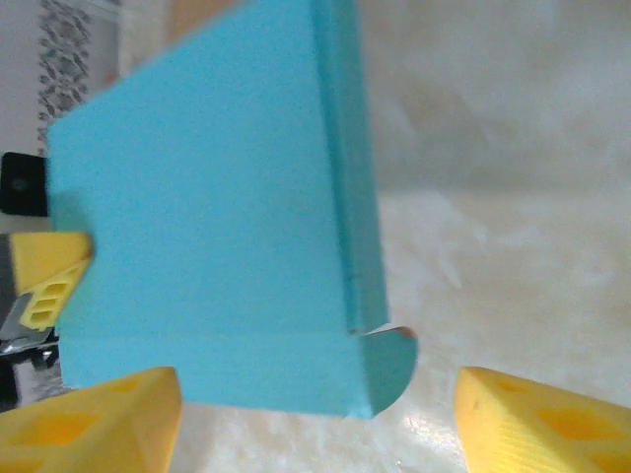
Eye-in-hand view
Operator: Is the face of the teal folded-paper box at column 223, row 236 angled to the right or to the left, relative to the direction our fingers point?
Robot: Left
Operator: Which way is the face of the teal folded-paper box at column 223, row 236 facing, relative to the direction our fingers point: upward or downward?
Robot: Up
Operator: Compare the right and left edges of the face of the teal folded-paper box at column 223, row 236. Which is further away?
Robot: Left
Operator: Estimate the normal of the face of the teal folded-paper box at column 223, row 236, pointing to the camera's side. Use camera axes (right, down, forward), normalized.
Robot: (-0.54, -0.02, -0.84)
